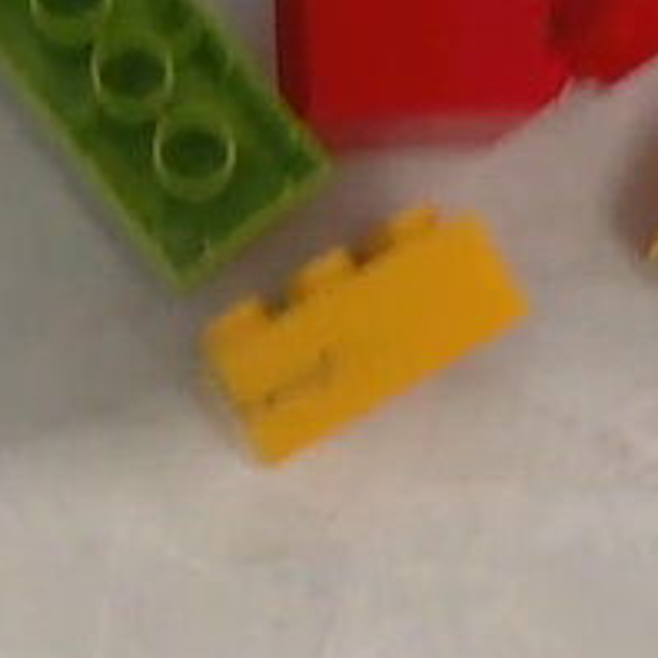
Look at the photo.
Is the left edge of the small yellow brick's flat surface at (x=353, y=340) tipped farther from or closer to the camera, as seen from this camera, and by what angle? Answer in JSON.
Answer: {"direction": "closer", "degrees": 12}
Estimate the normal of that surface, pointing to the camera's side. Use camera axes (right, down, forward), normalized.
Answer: x=0.19, y=-0.05, z=-0.98
